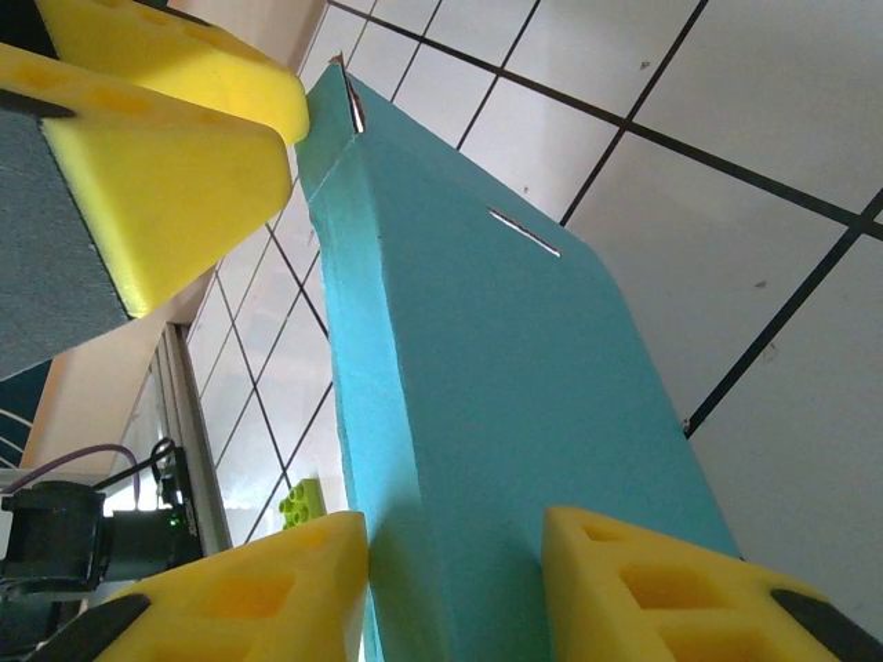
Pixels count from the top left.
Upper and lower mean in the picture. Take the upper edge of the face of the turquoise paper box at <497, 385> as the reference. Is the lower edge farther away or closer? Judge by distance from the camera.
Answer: Closer
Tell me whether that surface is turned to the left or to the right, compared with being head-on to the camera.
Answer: Right
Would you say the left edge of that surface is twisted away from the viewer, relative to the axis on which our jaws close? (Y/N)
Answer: N
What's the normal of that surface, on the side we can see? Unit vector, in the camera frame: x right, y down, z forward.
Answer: (0.69, -0.49, -0.54)
